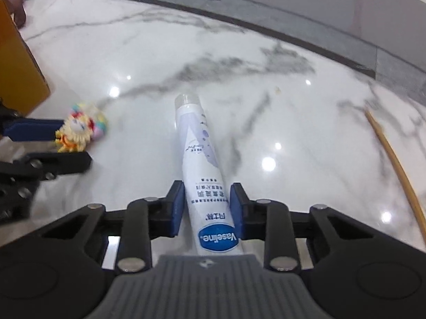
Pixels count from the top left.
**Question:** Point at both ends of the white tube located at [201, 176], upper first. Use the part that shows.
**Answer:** [186, 93] and [218, 258]

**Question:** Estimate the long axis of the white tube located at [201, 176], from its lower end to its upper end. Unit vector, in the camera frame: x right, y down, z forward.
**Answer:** (-0.18, -0.79, 0.58)

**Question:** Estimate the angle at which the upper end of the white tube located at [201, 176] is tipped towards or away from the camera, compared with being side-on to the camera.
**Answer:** 36° away from the camera.

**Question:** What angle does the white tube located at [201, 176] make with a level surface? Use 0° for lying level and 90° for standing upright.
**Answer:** 7°.

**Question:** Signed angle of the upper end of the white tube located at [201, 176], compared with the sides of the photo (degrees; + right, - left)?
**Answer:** -11

